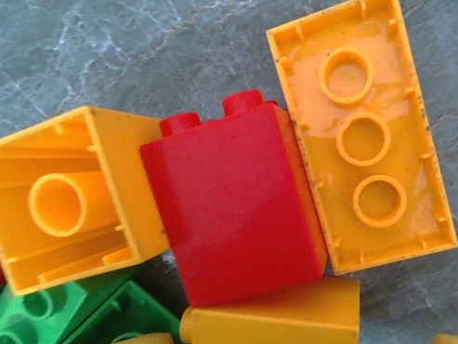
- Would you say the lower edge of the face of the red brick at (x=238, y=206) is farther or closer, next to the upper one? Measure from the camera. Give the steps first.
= Normal (right, down, forward): (-0.29, 0.07, -0.95)
Result: farther
